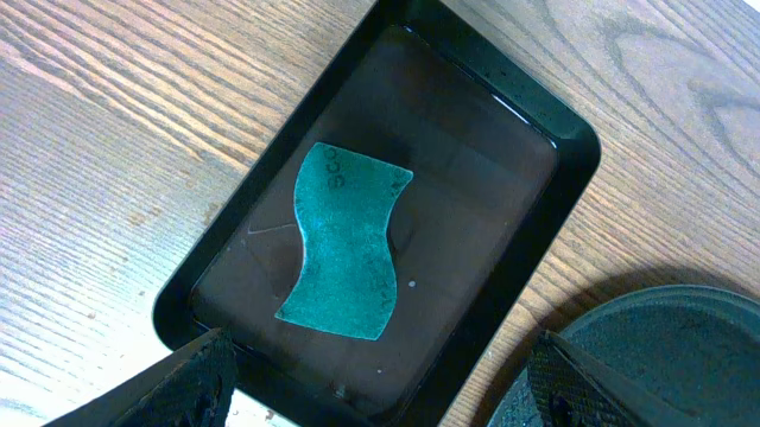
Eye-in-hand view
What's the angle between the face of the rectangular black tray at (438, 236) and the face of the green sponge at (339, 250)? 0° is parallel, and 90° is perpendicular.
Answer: 2°
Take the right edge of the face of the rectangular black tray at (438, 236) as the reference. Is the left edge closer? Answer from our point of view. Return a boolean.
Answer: true
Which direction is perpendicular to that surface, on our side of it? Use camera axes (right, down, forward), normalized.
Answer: [0.17, -0.02, -0.99]
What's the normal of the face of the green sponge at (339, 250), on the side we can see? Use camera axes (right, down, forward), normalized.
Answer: [0.16, 0.01, -0.99]
